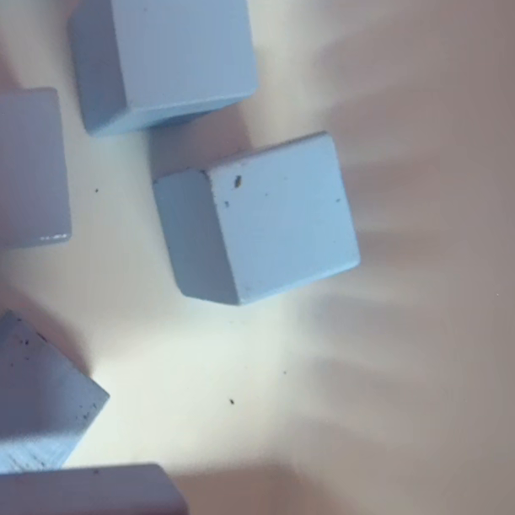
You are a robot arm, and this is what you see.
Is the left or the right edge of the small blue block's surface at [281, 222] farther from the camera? right
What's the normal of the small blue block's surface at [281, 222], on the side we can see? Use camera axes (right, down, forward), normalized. x=0.49, y=0.03, z=-0.87
